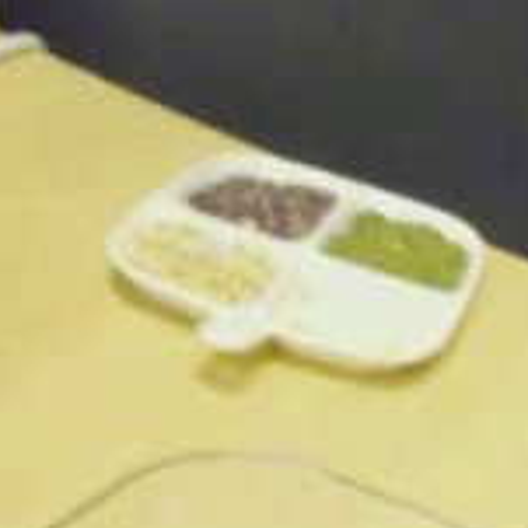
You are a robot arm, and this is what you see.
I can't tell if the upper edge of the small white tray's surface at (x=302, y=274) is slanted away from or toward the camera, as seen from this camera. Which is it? away from the camera
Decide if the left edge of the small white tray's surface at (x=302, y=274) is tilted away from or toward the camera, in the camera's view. toward the camera
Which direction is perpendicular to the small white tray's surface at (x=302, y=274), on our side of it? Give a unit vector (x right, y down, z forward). (0.15, -0.85, -0.51)
